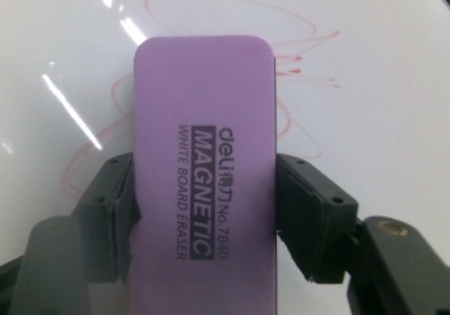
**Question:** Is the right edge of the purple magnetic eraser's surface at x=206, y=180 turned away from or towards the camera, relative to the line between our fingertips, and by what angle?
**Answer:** towards the camera by 4°

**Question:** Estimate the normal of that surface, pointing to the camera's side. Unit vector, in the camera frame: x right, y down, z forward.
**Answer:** [0.10, 0.01, -0.99]

